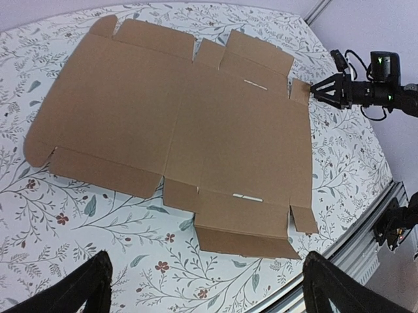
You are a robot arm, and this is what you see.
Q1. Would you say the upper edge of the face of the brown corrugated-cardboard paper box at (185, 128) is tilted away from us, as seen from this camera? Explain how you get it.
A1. Normal (right, down, forward): x=0.33, y=-0.33, z=-0.89
Result: yes

